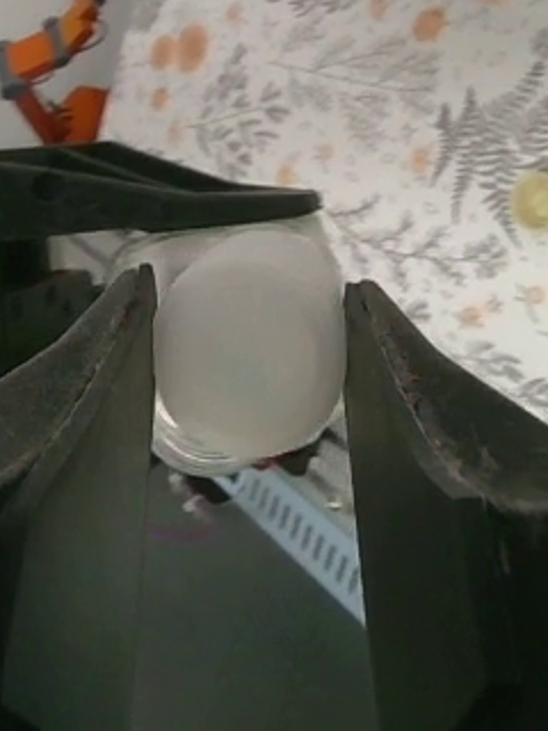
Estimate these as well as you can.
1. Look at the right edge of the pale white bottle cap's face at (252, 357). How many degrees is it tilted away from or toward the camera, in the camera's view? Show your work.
Normal (right, down, forward): (-0.01, 0.25, -0.97)
Result: toward the camera by 2 degrees
